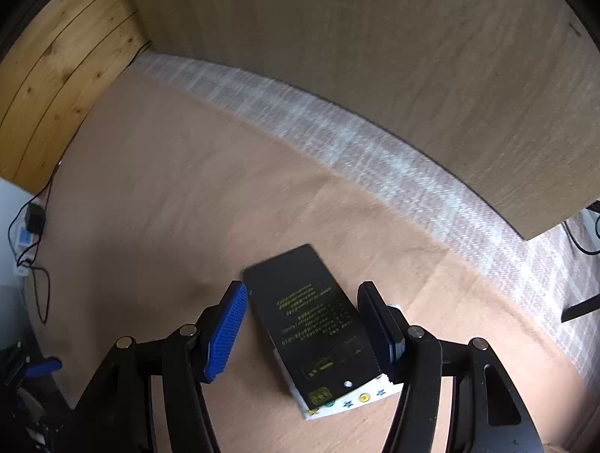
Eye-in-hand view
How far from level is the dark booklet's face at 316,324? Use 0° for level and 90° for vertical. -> 23 degrees.
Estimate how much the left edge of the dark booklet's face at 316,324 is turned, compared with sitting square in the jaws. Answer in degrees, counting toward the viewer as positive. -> -12
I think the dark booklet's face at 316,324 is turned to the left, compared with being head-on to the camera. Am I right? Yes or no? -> Yes.
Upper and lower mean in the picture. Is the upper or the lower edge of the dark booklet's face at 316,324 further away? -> Upper.
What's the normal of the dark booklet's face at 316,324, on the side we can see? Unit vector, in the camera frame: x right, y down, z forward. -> [-0.20, -0.57, -0.80]
